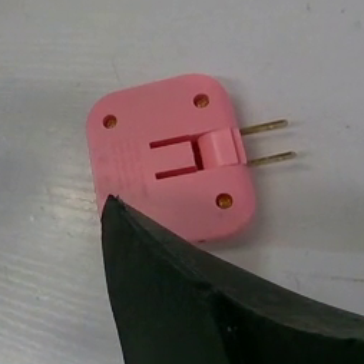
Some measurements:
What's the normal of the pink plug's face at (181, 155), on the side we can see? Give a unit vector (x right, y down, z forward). (-0.10, -0.21, -0.97)
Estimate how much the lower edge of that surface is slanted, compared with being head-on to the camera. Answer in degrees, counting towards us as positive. 15
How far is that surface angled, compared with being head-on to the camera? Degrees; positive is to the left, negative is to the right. 6
